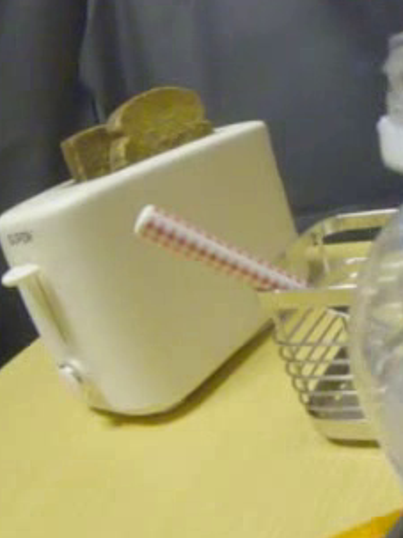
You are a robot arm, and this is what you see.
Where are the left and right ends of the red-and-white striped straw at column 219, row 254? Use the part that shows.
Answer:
column 138, row 215 and column 302, row 292
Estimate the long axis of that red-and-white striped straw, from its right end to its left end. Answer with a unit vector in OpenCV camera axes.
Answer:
(-0.88, -0.42, -0.22)
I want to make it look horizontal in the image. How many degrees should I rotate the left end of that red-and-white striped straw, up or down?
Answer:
turn it 25° down
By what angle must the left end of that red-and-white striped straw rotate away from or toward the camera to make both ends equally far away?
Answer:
turn it 14° away from the camera
